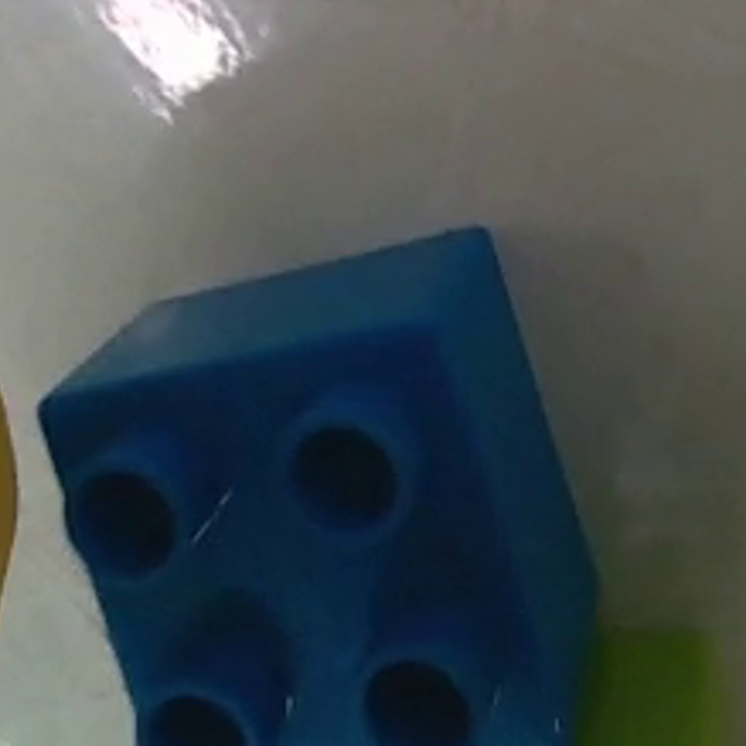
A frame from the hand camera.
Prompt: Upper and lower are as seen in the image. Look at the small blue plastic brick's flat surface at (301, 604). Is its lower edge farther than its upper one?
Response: Yep

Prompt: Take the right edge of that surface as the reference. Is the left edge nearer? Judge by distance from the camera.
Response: Nope

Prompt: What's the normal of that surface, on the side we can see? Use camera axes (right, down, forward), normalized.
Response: (-0.21, 0.42, -0.88)

